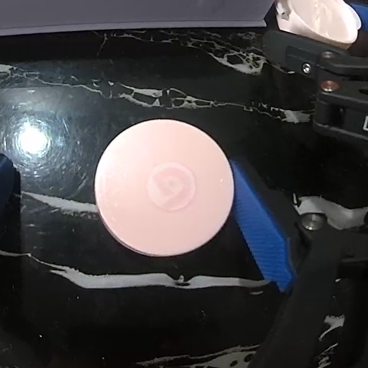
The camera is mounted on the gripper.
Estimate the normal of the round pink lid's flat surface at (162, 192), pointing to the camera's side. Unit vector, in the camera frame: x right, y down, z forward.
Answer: (0.21, -0.15, -0.97)
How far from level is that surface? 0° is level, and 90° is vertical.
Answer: 4 degrees.
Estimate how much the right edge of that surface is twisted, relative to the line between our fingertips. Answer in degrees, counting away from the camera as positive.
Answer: 0
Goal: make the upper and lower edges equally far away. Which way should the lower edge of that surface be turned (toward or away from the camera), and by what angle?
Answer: Turn it away from the camera by 7 degrees.
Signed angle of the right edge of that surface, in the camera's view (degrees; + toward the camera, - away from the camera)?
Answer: -9
